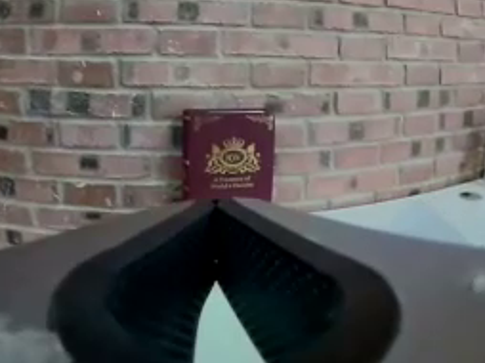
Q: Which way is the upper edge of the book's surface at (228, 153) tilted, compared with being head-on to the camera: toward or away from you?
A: Toward.
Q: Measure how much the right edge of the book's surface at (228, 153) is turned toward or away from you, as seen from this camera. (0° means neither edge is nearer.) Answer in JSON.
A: {"direction": "away", "degrees": 12}
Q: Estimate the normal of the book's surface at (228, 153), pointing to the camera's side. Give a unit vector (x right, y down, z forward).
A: x=0.25, y=0.37, z=-0.90
